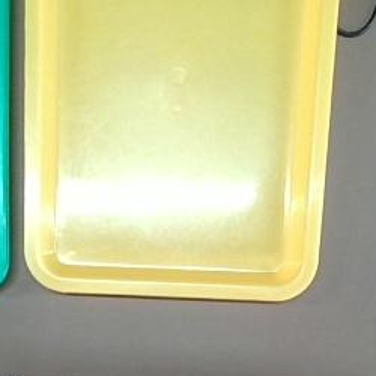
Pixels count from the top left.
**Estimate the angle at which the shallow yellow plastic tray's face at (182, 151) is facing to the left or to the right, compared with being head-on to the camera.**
Right by 4°

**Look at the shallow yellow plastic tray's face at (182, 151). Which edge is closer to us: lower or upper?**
Lower

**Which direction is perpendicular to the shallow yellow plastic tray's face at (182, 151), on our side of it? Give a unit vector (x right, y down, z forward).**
(0.07, -0.12, -0.99)

